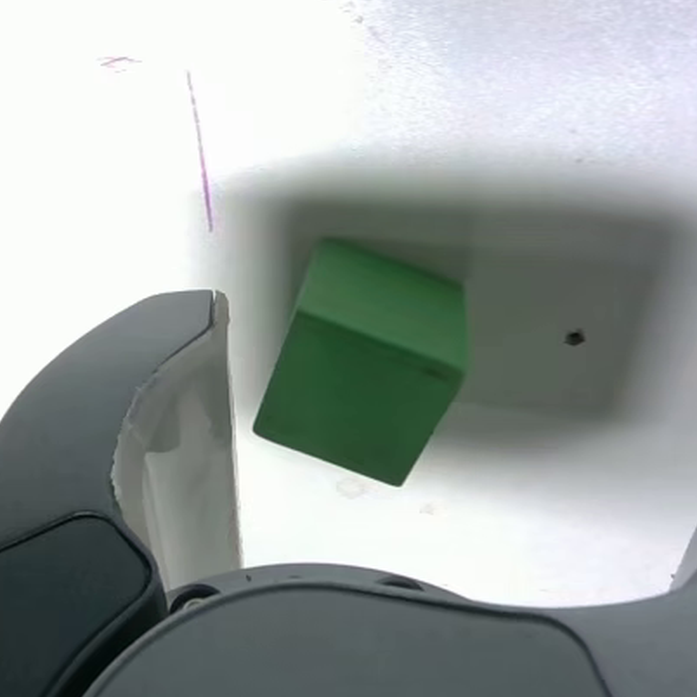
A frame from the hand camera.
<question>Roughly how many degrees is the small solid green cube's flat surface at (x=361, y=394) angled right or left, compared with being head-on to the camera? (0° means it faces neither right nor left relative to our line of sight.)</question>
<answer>6 deg left</answer>
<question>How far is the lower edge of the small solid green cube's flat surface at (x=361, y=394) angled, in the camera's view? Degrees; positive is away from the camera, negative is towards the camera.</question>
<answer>35</answer>
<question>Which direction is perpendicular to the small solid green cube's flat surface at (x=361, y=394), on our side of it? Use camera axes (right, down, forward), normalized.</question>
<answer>[-0.10, 0.51, -0.85]</answer>
